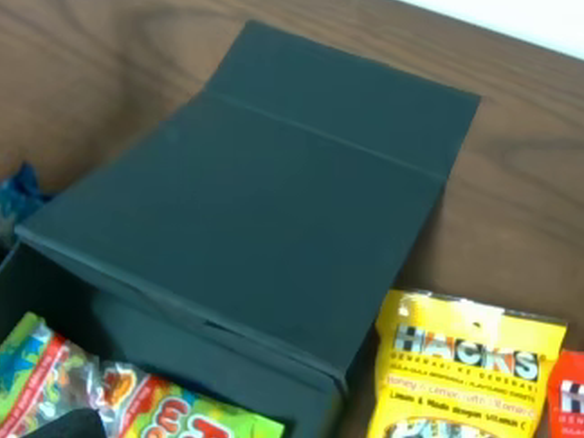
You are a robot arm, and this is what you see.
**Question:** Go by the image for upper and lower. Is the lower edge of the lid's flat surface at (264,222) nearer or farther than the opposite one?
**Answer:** nearer

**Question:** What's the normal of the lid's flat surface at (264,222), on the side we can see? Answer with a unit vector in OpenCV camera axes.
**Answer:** (0.06, -0.74, -0.67)

